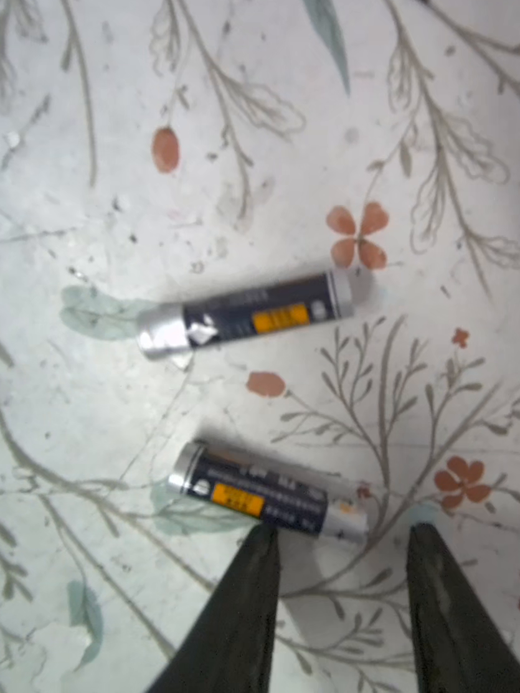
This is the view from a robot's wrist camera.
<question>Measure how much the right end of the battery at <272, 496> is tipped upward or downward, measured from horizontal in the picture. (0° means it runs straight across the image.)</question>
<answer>downward by 21°</answer>
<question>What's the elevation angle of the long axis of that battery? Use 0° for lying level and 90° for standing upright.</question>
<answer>1°</answer>
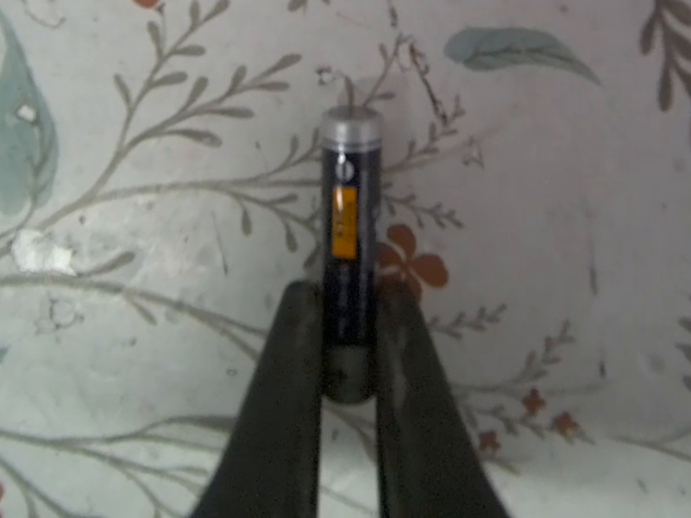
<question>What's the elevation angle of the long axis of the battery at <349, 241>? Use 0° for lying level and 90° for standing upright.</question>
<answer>4°</answer>
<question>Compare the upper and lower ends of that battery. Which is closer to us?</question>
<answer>the upper end</answer>
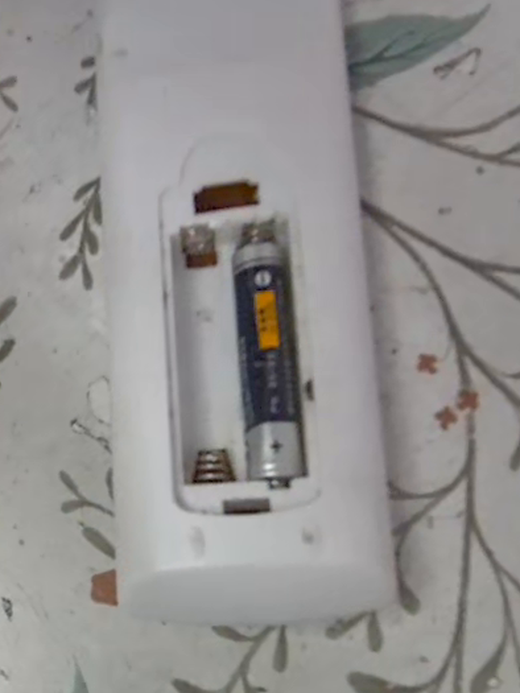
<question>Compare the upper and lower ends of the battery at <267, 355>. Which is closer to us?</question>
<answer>the lower end</answer>
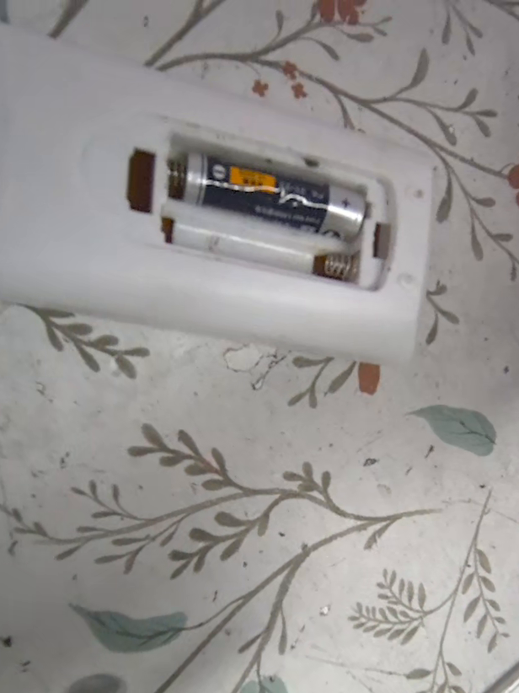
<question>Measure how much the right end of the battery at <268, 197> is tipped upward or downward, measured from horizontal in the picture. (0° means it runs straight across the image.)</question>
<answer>downward by 14°</answer>
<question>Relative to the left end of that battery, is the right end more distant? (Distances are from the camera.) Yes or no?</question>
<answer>yes</answer>
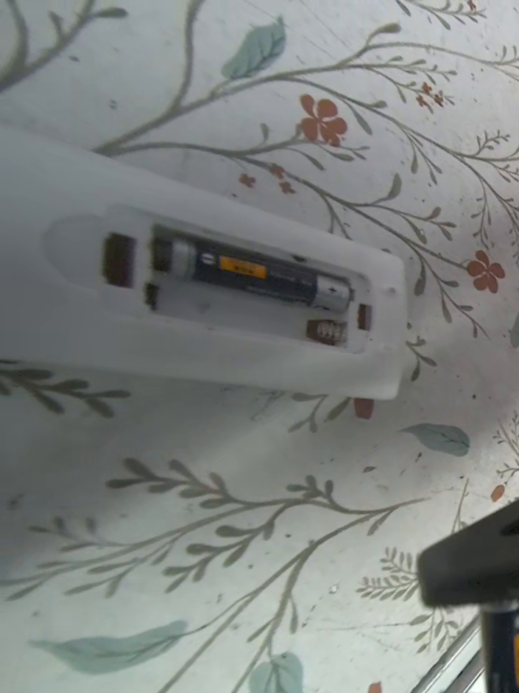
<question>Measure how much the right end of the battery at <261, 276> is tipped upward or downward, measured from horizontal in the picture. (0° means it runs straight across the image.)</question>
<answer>downward by 14°</answer>
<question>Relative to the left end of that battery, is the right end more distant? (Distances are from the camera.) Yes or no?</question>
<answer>yes</answer>
